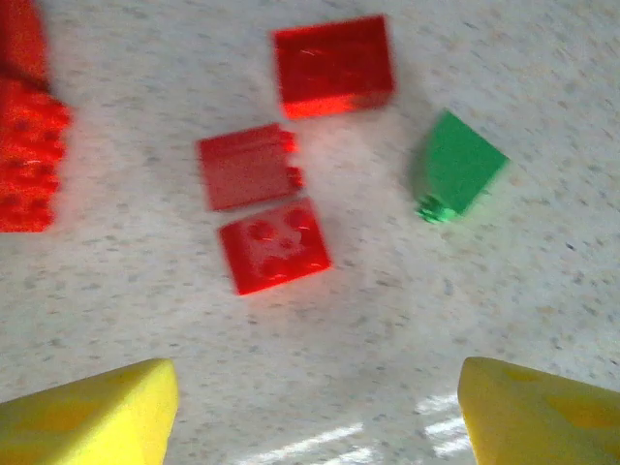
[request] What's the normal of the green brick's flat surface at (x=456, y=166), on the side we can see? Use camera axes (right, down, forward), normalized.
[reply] x=-0.09, y=-0.01, z=-1.00
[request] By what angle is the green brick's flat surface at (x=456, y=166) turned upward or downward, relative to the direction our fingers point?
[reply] 26 degrees upward
